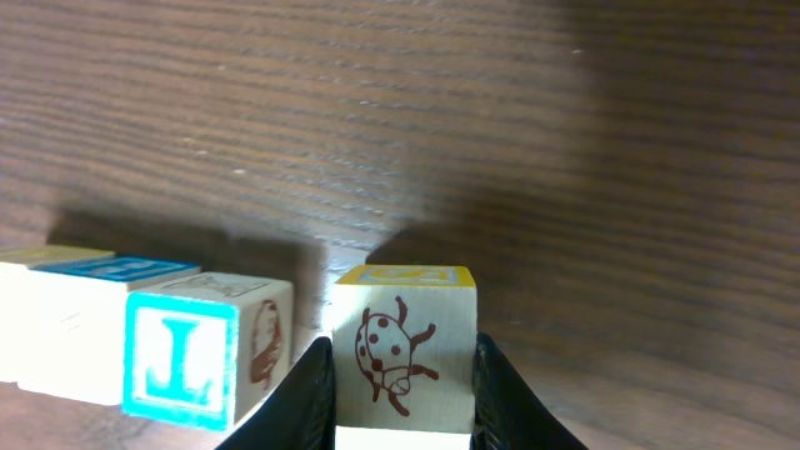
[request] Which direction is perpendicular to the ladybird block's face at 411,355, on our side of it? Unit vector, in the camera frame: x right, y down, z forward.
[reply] x=-0.05, y=-0.02, z=-1.00
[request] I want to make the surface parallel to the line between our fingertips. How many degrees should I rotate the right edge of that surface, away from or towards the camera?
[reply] turn it 3° away from the camera
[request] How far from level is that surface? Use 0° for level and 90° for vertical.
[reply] 7°
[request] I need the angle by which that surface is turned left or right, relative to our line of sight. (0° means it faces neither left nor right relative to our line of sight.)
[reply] 2° left
